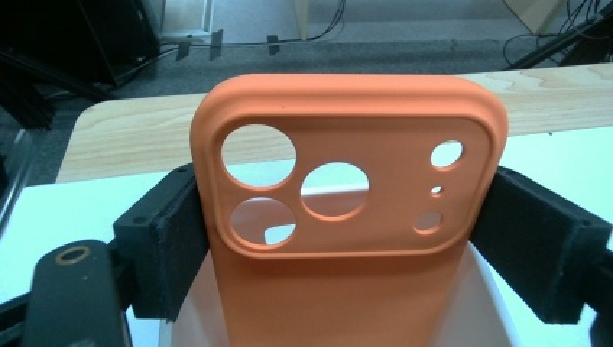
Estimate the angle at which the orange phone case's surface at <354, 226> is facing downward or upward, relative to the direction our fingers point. Down by 8°.
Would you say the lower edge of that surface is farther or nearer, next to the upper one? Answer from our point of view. Farther.
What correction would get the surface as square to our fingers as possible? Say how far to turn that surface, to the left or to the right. Turn it left by 2°.
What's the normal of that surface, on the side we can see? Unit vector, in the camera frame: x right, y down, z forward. [0.04, 0.43, -0.90]
